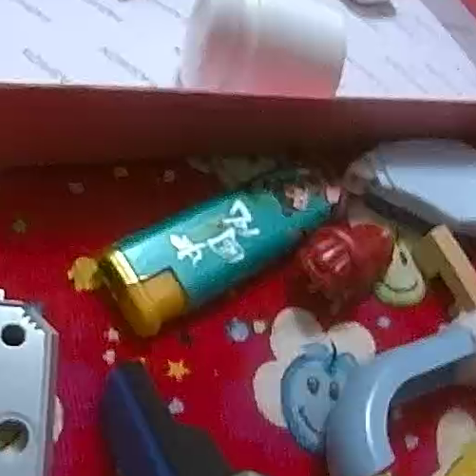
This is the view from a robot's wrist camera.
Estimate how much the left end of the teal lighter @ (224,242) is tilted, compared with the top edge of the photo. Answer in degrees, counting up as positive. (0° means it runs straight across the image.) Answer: -28
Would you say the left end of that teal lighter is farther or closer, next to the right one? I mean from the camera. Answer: Closer
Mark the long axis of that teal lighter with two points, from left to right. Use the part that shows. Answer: (112,299) and (333,180)
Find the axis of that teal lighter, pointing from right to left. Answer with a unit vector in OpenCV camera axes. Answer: (-0.71, 0.37, -0.60)
